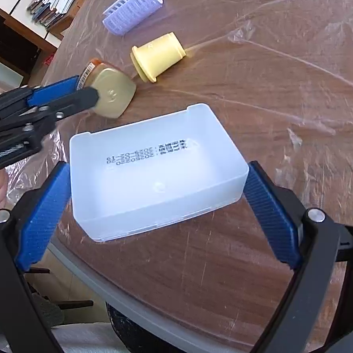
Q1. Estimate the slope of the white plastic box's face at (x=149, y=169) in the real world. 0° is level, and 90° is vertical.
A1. 30 deg

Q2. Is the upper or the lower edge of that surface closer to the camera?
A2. the lower edge

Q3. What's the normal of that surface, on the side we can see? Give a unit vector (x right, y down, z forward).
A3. x=-0.07, y=-0.38, z=-0.92

